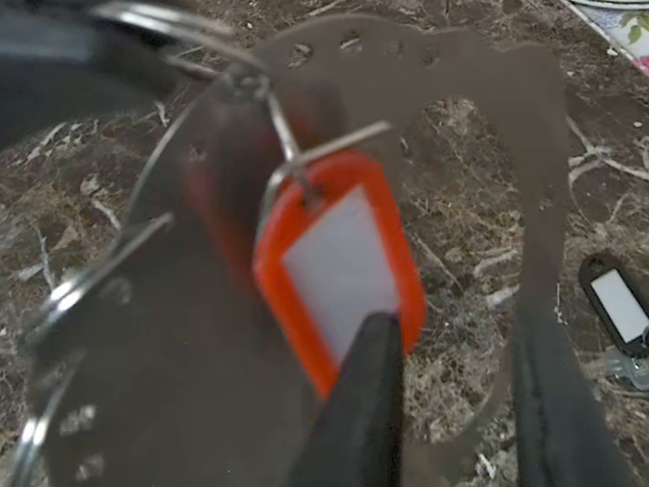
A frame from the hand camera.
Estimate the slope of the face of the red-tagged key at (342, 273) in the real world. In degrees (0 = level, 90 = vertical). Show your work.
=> Normal (right, down, forward): (0.16, 0.42, -0.89)
Up: (-0.34, -0.52, -0.79)
Result: 64°
